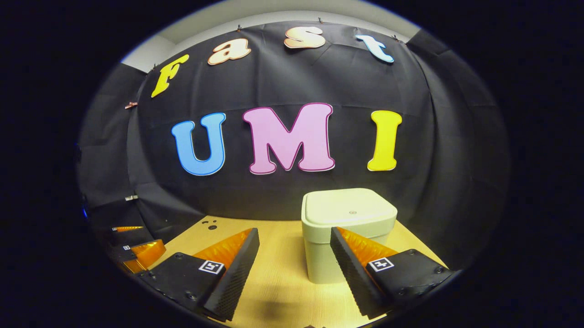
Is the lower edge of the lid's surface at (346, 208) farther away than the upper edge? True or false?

false

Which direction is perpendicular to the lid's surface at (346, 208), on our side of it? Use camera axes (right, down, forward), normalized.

[-0.10, -0.99, -0.13]

